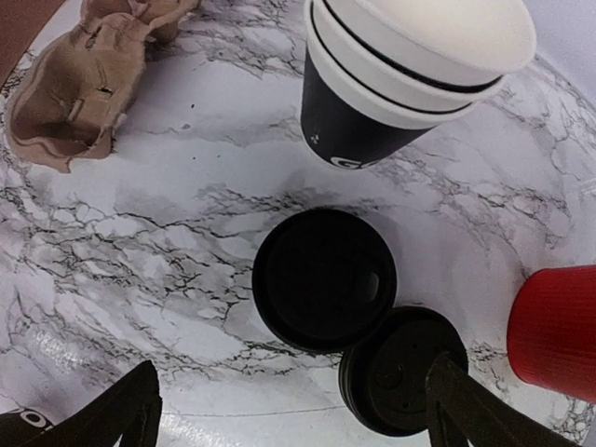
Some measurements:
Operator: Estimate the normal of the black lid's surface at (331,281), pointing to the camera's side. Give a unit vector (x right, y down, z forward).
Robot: x=0.02, y=-0.32, z=-0.95
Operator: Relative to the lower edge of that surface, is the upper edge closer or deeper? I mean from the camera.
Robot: Deeper
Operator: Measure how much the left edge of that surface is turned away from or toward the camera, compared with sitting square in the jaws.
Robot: 0°
